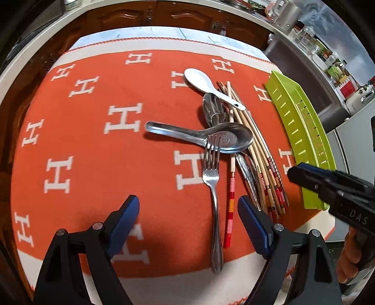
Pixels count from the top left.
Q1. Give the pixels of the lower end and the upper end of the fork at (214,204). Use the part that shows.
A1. (217,273) and (207,135)

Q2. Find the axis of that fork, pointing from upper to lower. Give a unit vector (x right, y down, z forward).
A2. [0.05, 0.93, -0.36]

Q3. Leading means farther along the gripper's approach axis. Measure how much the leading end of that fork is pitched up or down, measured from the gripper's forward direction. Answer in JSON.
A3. {"direction": "up", "degrees": 56}

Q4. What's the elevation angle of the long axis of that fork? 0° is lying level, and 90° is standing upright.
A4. 1°

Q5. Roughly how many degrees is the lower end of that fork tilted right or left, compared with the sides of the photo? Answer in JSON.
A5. {"direction": "right", "degrees": 4}

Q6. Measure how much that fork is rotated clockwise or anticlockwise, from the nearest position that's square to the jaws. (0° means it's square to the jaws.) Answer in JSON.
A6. {"direction": "anticlockwise", "degrees": 4}

